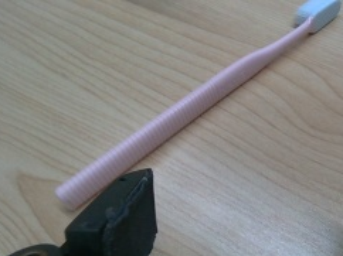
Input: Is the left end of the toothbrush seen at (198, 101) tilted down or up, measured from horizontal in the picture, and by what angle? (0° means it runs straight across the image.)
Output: 36° down.
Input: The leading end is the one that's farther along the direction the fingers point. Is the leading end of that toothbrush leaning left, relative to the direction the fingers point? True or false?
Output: False.
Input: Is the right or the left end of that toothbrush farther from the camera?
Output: The right end.
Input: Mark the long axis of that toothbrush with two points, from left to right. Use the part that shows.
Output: (61, 200) and (339, 0)
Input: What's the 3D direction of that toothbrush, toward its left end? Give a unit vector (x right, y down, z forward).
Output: [-0.78, 0.58, -0.23]
